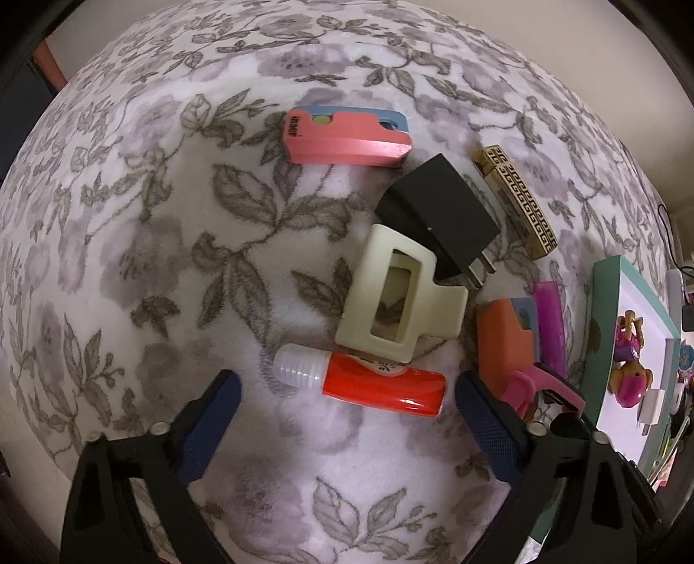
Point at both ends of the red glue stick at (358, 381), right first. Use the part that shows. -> (443, 399) and (275, 357)
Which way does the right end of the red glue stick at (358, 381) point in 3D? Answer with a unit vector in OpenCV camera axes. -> [0.97, 0.24, -0.09]
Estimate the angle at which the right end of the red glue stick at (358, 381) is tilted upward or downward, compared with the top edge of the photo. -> 14° down
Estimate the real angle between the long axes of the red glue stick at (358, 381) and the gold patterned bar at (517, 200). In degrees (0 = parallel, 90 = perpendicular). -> 48°
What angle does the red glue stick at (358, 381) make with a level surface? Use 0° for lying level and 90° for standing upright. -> 8°
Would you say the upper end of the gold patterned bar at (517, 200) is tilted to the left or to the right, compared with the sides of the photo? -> Left
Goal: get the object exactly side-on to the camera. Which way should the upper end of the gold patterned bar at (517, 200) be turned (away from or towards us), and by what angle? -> Turn it 4° towards us
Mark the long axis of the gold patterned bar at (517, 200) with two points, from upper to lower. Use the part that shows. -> (482, 148) and (546, 255)
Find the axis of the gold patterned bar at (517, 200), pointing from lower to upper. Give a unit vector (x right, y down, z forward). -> [-0.47, -0.88, 0.12]
